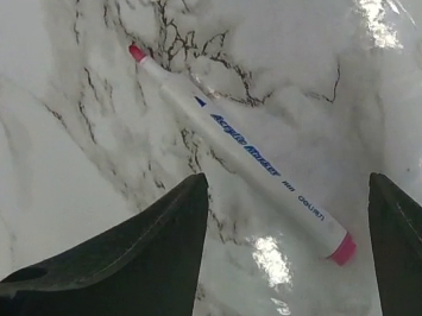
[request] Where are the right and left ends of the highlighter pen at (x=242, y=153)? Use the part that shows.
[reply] (x=351, y=257) and (x=130, y=45)
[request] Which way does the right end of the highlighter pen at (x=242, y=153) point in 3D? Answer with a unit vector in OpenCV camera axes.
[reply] [0.71, 0.69, -0.13]
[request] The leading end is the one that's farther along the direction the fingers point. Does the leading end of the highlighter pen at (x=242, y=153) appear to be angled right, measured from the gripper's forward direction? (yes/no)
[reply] No.
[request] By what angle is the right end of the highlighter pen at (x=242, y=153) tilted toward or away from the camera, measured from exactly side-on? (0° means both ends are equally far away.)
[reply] Toward the camera by 5°.
